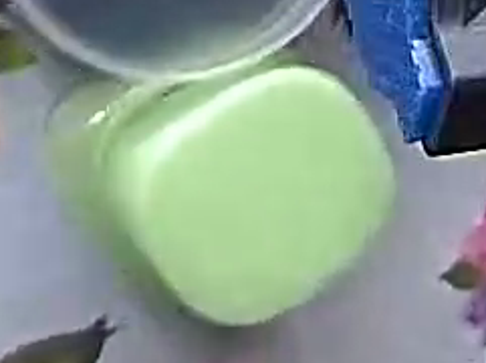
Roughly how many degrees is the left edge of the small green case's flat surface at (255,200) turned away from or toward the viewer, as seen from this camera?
Toward the viewer by 24 degrees
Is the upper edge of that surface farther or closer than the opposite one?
Closer
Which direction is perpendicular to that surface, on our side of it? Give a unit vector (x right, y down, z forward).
x=0.38, y=0.24, z=-0.89
